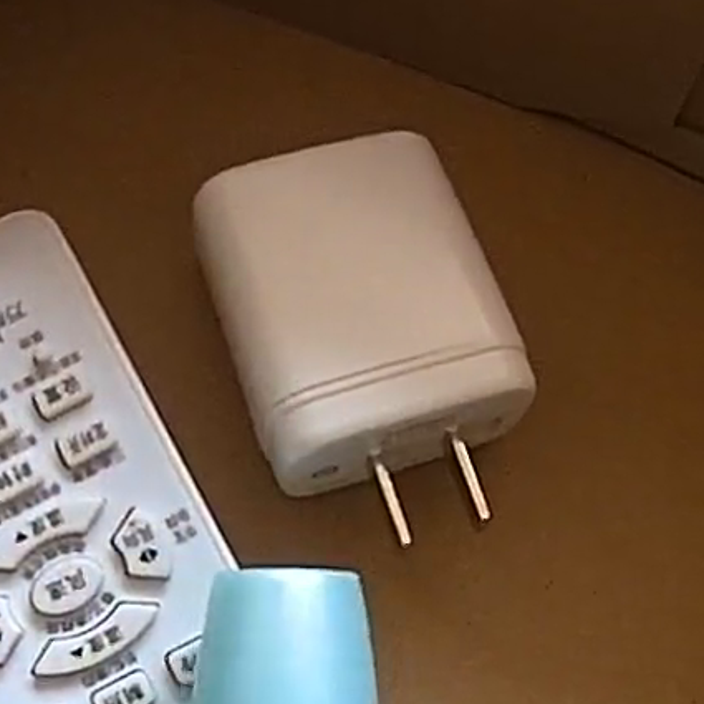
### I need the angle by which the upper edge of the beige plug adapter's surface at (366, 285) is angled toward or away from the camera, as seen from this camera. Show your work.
Normal (right, down, forward): x=0.09, y=-0.40, z=-0.91
Result: Away by 28 deg

